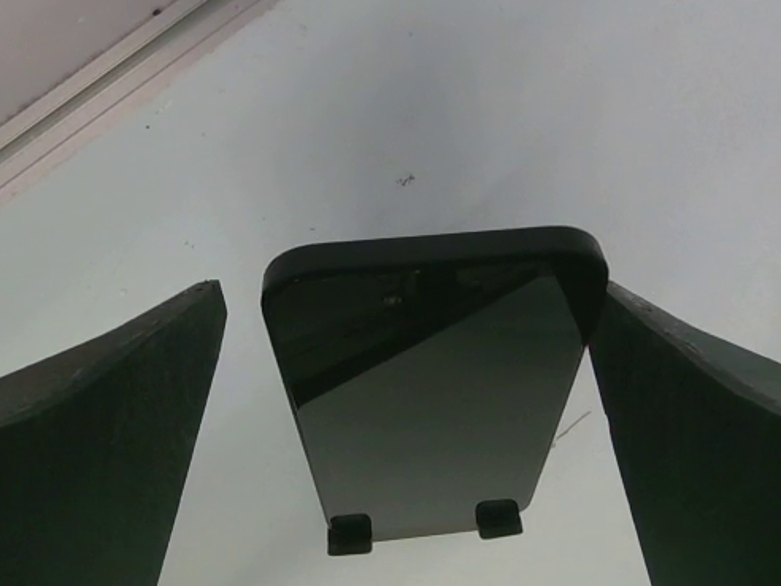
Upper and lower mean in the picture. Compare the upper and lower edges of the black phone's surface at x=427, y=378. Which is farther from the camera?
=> the lower edge
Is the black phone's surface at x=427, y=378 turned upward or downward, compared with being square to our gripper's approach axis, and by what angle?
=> 6° upward
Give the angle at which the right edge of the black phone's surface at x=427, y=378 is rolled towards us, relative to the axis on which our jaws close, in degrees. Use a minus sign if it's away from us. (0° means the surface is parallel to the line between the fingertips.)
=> -5
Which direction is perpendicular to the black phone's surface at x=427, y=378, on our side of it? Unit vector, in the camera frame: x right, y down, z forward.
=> [0.07, 0.78, -0.62]
